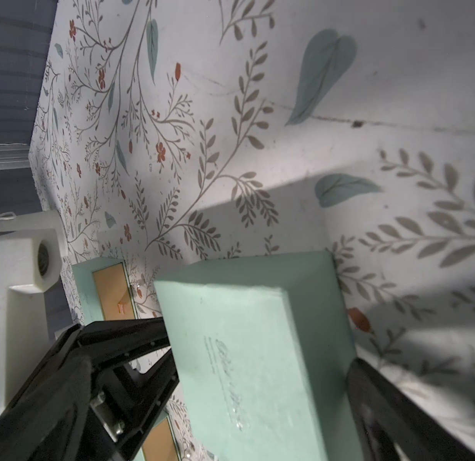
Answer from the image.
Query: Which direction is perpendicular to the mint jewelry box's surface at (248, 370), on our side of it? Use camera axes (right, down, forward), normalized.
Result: (-0.65, 0.23, -0.73)
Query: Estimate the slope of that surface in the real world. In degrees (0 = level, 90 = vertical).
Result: 3 degrees
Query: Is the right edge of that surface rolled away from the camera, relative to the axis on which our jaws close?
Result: no
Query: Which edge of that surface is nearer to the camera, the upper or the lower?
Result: the upper edge
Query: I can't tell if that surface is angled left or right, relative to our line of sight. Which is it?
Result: left
